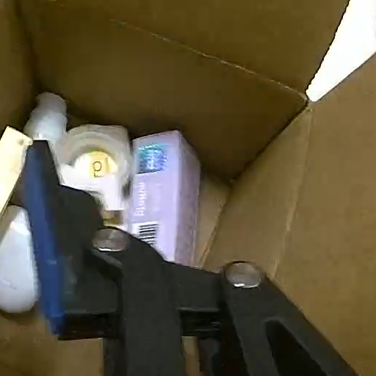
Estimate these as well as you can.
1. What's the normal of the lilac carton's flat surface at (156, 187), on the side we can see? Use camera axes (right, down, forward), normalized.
x=-0.09, y=-0.27, z=-0.96
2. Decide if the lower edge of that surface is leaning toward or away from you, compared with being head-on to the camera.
Toward.
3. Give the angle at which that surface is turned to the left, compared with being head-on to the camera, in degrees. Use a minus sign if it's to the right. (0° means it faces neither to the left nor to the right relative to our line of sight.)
9
